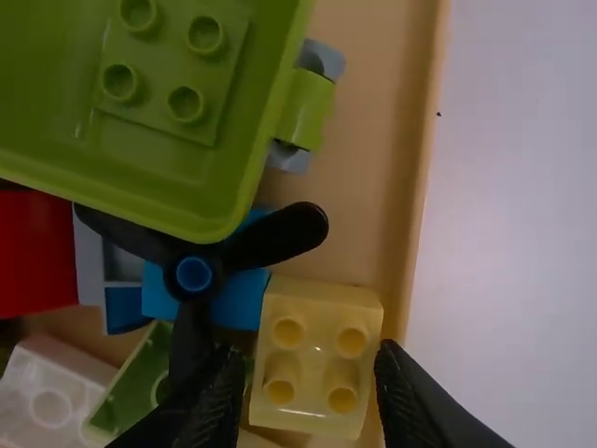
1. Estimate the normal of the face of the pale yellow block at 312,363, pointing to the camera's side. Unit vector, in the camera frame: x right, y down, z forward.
x=0.01, y=0.08, z=-1.00
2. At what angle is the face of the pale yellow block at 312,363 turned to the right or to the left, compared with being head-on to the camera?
3° right.
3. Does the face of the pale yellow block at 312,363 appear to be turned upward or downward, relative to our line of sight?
Down.
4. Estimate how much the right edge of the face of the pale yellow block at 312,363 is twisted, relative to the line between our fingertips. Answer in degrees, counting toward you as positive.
-2
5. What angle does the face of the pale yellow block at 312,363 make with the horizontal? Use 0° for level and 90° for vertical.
4°.
